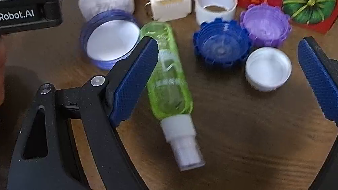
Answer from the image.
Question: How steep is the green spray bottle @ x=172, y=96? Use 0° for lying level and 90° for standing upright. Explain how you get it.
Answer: Ends: upper x=162, y=21; lower x=188, y=169
Axis, lower to upper (right, down, forward): [-0.12, -0.94, 0.33]
Up: [-0.13, -0.37, -0.92]
Result: 3°.

